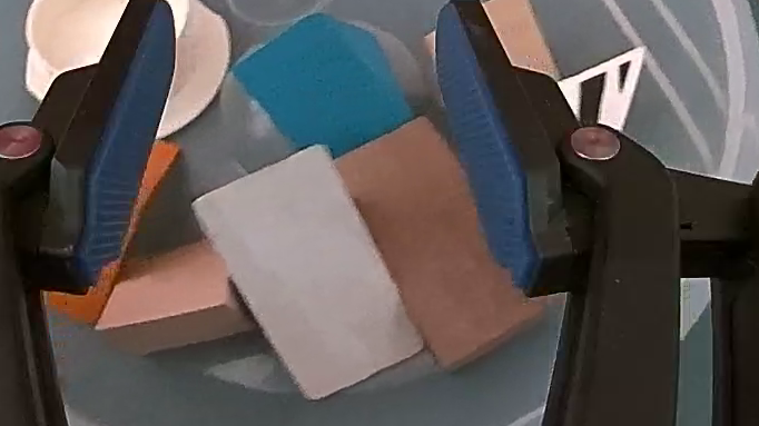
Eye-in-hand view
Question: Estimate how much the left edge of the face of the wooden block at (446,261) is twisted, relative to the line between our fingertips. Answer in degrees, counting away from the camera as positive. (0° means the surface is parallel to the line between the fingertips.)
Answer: 11

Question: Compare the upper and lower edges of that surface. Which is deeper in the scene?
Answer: Upper

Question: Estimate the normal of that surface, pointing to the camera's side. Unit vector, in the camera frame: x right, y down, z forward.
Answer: (-0.10, -0.34, -0.94)

